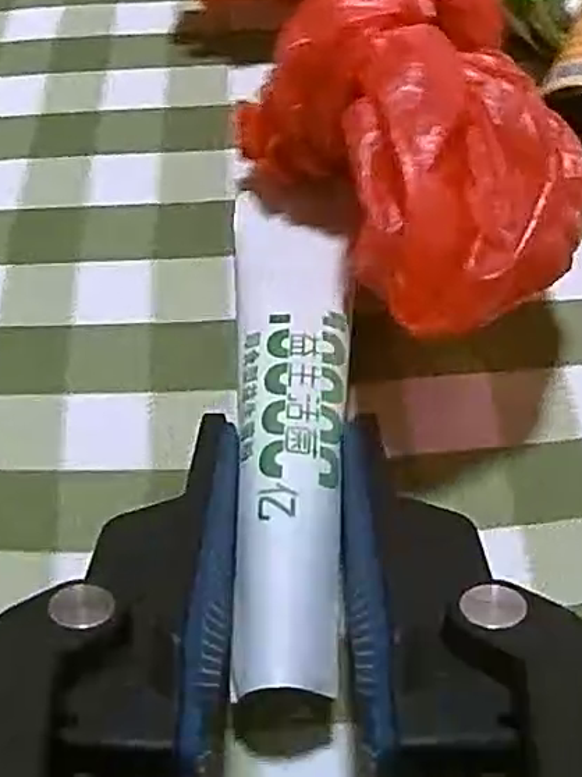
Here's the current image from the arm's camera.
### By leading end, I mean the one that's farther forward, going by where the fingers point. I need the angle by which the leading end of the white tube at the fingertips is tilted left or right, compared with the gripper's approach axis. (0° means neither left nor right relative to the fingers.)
1 deg right

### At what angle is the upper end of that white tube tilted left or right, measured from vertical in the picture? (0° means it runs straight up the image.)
1 deg right

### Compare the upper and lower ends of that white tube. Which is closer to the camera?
lower

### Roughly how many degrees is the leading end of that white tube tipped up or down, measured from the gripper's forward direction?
35 deg up

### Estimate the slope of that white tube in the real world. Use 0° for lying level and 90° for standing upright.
2 deg

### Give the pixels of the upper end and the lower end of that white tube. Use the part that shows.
(x=296, y=188) and (x=285, y=701)

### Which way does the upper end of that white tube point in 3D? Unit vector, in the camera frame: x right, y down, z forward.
x=0.02, y=-0.87, z=0.49

